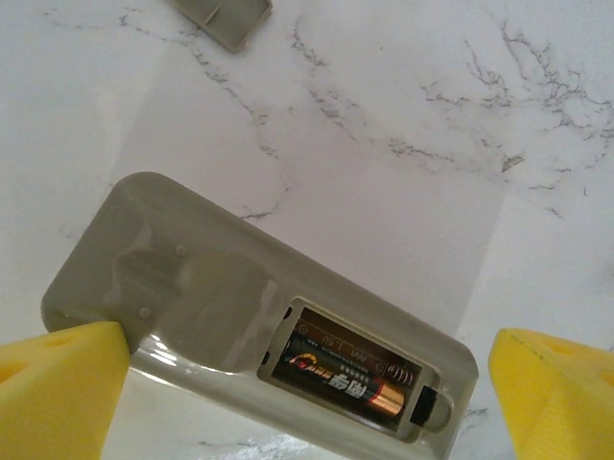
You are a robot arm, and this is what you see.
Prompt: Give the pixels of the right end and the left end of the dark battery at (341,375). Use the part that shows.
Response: (402,406) and (285,345)

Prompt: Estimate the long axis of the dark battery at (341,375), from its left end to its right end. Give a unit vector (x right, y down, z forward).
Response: x=0.82, y=0.52, z=0.25

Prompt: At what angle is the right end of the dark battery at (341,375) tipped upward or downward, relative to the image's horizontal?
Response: Down by 28 degrees.

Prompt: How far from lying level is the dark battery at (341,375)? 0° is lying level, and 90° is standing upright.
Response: 1 degree.

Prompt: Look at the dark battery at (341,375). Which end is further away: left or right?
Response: Right.

